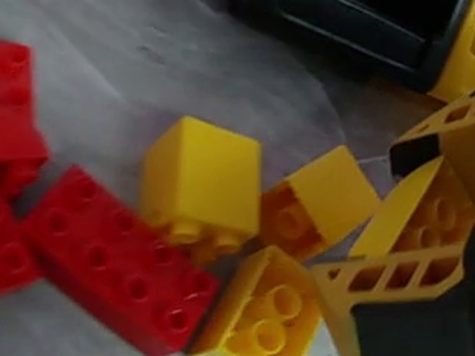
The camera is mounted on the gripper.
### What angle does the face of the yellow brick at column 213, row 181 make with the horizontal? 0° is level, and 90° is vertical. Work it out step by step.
Normal (right, down, forward): x=0.54, y=-0.38, z=-0.75
Up: x=0.54, y=-0.38, z=-0.75
Result: 0 deg.

